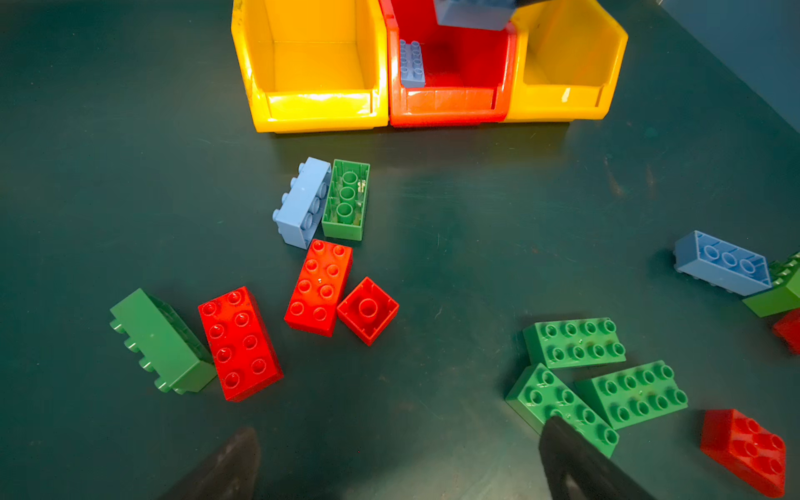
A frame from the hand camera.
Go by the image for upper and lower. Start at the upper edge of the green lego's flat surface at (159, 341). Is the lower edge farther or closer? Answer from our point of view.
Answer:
Closer
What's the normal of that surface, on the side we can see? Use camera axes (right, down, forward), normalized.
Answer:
[0.12, -0.49, -0.87]
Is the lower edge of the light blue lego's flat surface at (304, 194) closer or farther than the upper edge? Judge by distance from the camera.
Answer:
Closer
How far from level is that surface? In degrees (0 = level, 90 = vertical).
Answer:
2 deg
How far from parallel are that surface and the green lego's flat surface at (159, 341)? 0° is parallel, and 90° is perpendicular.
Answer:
3 deg
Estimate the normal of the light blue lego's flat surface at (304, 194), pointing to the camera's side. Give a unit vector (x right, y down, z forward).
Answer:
[0.13, -0.45, -0.89]
